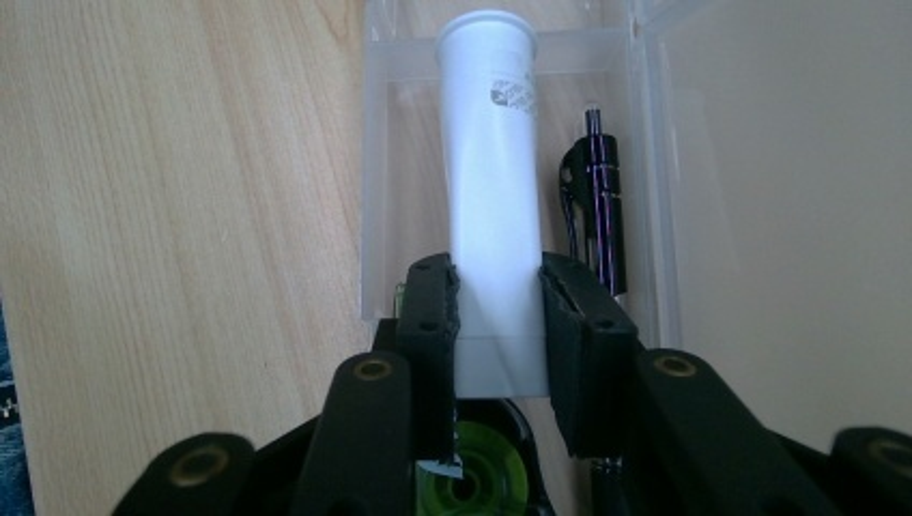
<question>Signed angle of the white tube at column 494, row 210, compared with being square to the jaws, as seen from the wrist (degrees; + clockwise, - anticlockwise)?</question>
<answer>-3</answer>
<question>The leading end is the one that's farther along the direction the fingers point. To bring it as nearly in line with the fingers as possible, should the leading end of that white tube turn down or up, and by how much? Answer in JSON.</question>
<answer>{"turn": "down", "degrees": 69}</answer>
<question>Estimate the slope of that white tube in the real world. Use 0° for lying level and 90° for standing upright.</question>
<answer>4°.</answer>
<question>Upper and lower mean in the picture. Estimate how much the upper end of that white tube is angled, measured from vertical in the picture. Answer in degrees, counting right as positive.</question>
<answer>-3</answer>
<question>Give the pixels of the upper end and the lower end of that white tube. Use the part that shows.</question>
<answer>column 483, row 10 and column 503, row 395</answer>
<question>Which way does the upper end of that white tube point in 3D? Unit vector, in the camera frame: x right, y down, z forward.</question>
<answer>[-0.05, -1.00, 0.06]</answer>
